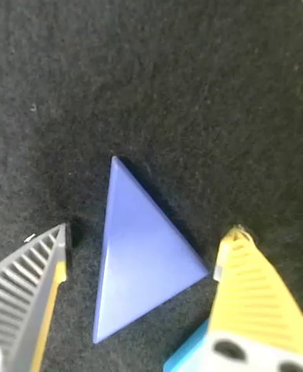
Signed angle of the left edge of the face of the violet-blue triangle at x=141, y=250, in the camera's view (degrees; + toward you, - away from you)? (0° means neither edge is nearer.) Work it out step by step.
Normal (right, down, forward): [0.15, 0.29, -0.95]
Result: 7

